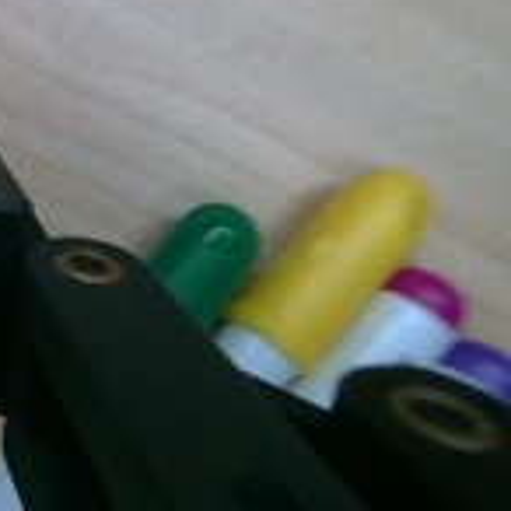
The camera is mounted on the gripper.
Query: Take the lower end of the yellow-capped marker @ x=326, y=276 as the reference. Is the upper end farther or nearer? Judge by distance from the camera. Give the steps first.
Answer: Ends: upper x=415, y=177; lower x=242, y=368
Axis, lower to upper (right, down, forward): (0.60, -0.74, 0.31)
Result: farther
